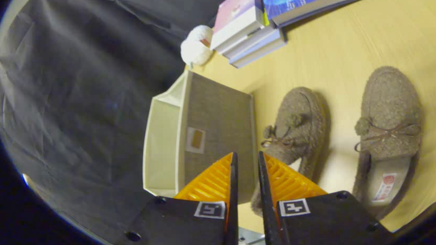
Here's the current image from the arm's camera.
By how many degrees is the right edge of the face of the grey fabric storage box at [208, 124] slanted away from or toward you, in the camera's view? away by 39 degrees
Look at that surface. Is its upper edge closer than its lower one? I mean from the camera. no
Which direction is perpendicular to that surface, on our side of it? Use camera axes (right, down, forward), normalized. x=0.66, y=-0.19, z=-0.72
